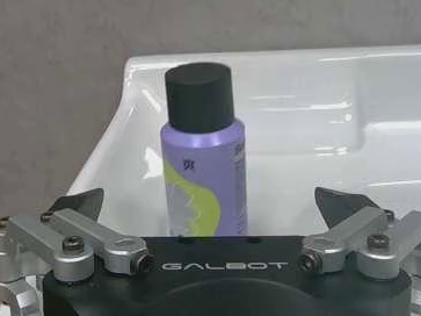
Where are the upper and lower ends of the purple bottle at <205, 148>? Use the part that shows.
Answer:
<193, 63> and <218, 238>
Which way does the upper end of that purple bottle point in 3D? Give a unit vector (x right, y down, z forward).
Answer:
x=-0.12, y=-0.92, z=-0.38
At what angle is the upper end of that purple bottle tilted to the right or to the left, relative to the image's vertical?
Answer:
8 deg left.
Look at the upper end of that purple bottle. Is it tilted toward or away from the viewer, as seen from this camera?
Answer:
Toward.
